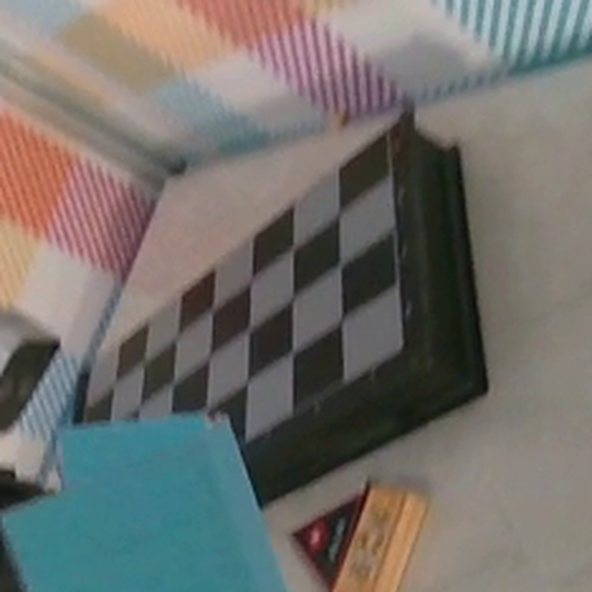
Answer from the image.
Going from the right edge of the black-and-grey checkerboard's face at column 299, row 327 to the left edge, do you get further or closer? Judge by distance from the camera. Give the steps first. Normal (right, down, forward): [-0.74, -0.43, -0.52]
Result: further
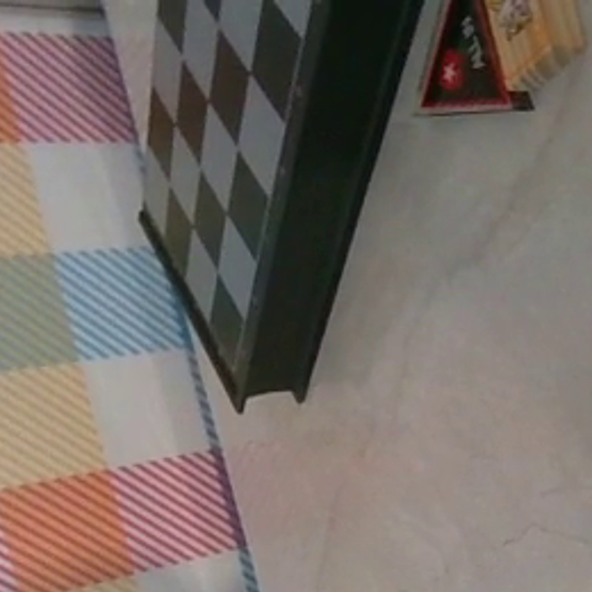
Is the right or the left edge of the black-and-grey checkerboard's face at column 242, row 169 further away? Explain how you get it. Normal (right, down, forward): [-0.90, 0.10, -0.43]
Result: the left edge
